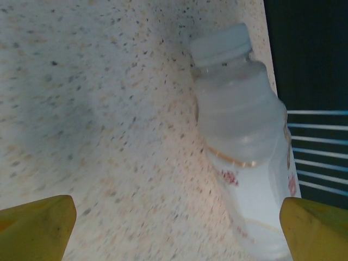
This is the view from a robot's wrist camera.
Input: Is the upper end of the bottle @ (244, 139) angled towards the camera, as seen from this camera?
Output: Yes.
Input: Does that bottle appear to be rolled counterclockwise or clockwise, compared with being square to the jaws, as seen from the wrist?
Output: Counterclockwise.
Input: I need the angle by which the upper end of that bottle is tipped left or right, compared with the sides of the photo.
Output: 13° left.
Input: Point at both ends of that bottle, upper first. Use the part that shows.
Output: (219, 31) and (271, 260)
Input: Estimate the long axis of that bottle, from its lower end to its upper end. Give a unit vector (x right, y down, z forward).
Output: (-0.30, -0.91, -0.28)
